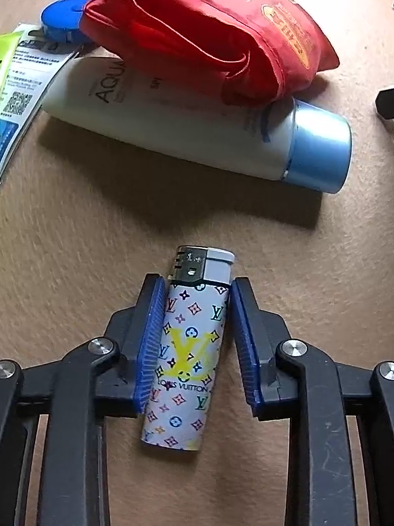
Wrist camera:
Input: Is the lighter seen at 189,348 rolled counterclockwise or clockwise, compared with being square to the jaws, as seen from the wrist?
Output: clockwise
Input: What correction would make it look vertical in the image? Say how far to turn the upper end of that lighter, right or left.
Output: turn it left by 11°
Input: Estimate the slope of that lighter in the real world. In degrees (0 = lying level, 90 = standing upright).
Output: 0°
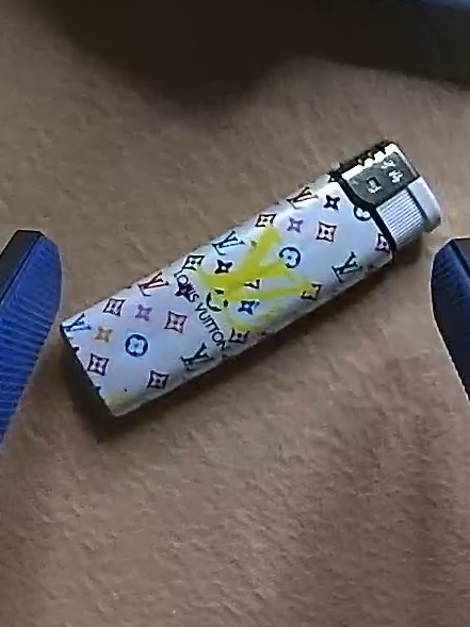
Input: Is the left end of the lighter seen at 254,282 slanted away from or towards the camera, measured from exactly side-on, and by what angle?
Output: towards the camera by 8°
